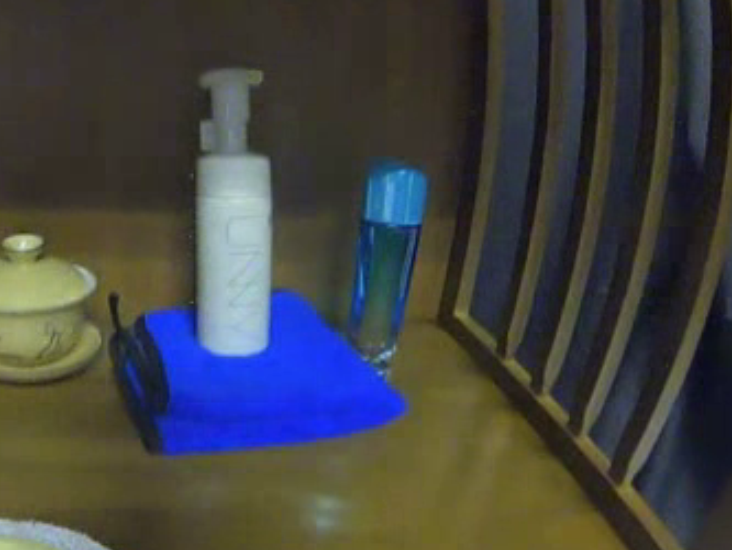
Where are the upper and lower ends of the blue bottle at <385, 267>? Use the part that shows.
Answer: <400, 161> and <362, 372>
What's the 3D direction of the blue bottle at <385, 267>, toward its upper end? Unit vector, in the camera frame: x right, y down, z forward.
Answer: x=0.14, y=-0.89, z=-0.43
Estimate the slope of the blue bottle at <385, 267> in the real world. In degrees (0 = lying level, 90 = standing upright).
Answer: 85 degrees
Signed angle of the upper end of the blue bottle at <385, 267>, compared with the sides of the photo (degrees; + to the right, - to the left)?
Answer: 10
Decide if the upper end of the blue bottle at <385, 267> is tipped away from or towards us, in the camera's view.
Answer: Towards us
